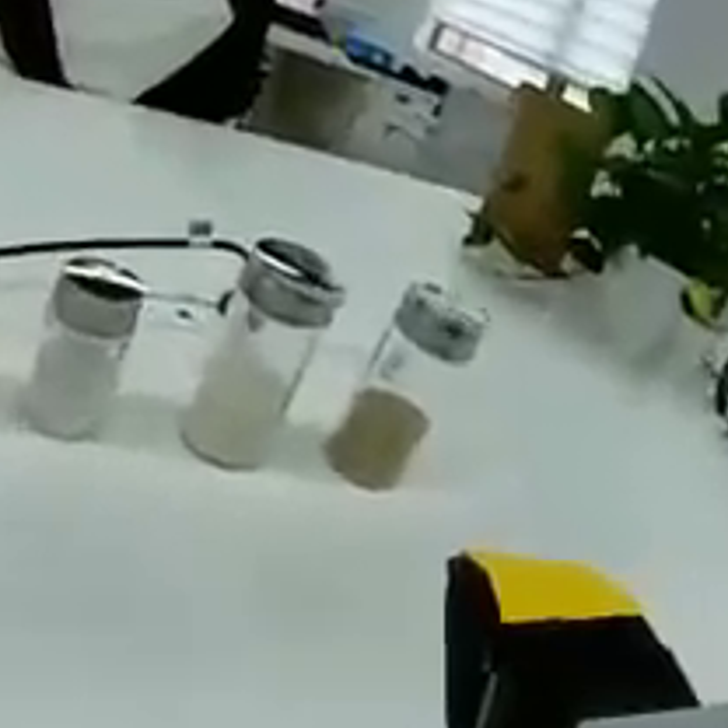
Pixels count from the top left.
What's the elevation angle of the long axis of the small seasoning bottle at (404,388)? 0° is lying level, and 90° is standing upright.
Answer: 88 degrees
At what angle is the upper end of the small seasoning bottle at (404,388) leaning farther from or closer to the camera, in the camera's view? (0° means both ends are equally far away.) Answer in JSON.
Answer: {"direction": "closer", "degrees": 25}
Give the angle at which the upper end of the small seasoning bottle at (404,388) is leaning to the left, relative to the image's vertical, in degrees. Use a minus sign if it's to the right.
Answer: -27
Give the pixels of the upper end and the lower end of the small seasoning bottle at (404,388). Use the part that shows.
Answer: (451,292) and (353,482)
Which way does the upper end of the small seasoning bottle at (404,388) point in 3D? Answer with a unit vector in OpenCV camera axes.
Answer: [0.39, -0.82, -0.42]
